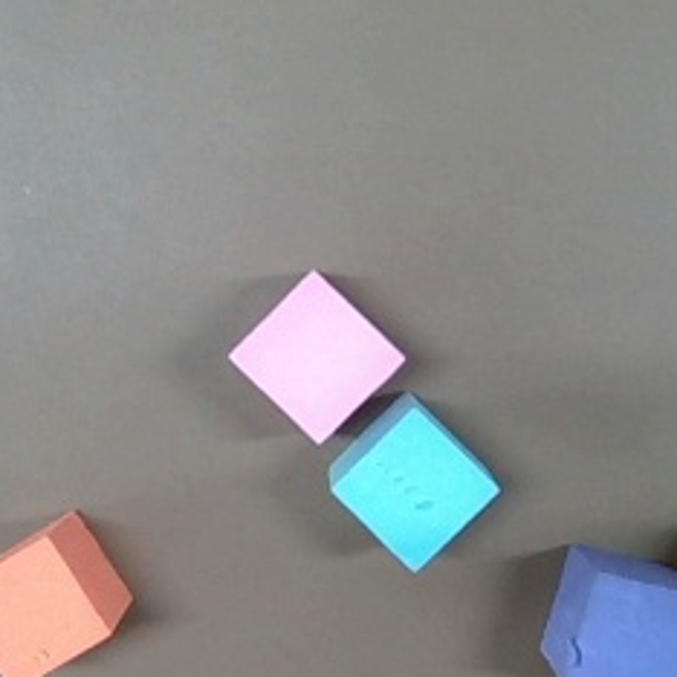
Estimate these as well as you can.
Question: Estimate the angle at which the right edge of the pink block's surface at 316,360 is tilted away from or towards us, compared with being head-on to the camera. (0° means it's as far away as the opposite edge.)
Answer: 0 degrees.

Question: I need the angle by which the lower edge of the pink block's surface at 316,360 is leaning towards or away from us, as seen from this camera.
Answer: 5 degrees away from us.

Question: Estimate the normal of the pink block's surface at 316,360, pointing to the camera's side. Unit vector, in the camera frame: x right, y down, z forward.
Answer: x=0.02, y=0.07, z=-1.00

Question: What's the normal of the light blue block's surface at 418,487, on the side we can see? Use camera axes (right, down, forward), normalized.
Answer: x=0.03, y=0.08, z=-1.00

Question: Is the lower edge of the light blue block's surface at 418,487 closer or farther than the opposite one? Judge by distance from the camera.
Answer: Farther.

